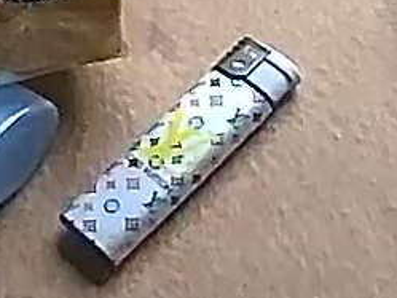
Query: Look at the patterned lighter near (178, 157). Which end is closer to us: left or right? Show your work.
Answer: Ends: right (286, 53); left (68, 259)
Axis, left to right (right, down, forward): (0.70, -0.67, 0.24)
Result: the left end
